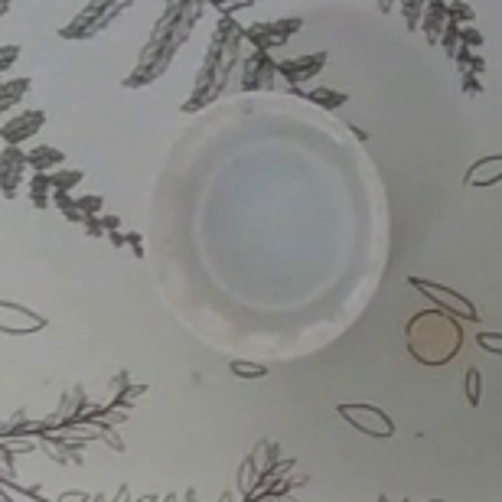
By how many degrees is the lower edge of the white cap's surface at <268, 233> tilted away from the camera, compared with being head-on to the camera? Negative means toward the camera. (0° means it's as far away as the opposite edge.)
3
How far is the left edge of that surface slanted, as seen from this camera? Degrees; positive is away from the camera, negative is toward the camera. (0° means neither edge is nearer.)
8
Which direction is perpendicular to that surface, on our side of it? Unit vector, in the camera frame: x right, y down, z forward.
(-0.15, 0.07, -0.99)
